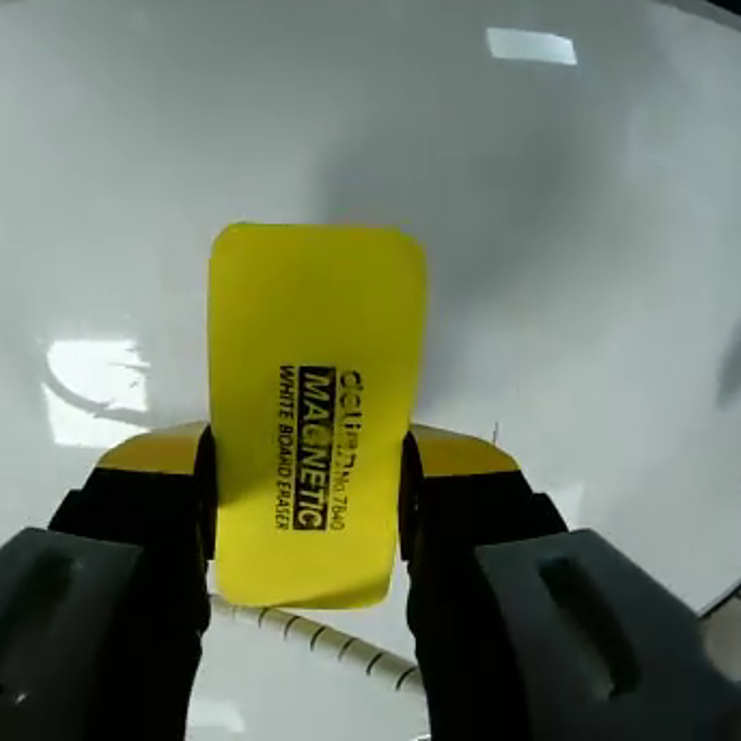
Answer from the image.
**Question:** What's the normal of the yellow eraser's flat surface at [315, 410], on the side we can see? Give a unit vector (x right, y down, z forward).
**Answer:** (0.13, 0.26, -0.96)

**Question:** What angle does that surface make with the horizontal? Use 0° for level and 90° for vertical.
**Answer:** 4°

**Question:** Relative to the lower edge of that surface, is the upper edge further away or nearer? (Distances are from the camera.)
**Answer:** Nearer

